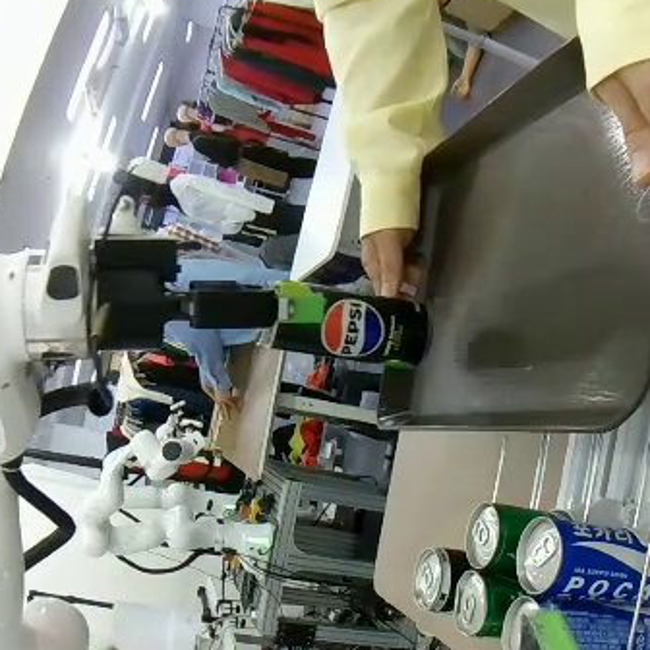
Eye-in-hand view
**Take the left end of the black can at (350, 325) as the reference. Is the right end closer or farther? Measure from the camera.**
Farther

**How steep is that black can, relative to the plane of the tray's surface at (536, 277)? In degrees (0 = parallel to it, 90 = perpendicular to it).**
75°

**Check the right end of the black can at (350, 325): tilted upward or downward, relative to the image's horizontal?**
Downward

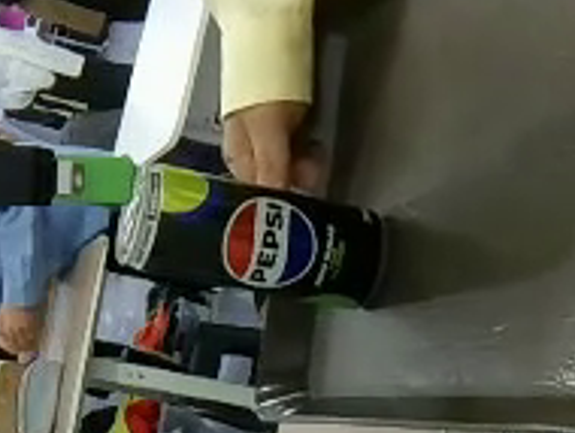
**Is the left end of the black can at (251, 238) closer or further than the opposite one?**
Closer

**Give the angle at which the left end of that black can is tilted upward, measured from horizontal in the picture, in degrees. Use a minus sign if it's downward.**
11

